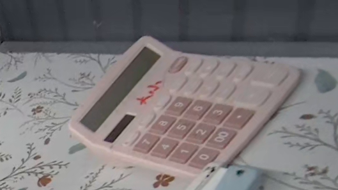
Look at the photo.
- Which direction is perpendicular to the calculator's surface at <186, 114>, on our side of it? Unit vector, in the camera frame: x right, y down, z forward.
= [-0.04, -0.77, -0.64]
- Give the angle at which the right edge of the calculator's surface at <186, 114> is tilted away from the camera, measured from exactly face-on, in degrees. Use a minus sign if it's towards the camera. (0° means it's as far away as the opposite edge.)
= -1
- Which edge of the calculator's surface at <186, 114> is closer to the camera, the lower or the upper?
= Lower.
